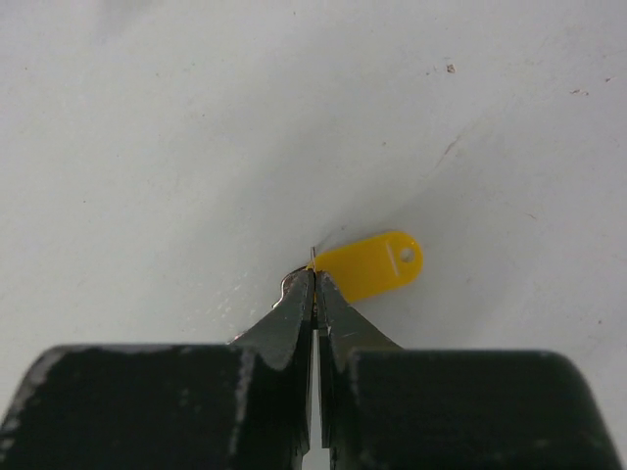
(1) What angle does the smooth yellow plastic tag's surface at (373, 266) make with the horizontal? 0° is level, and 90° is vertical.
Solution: 2°.
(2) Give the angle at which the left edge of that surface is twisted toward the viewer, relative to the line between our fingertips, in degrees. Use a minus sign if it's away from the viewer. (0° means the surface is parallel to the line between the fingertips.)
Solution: 3
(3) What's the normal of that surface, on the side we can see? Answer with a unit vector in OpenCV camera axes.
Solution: (0.03, -0.14, -0.99)
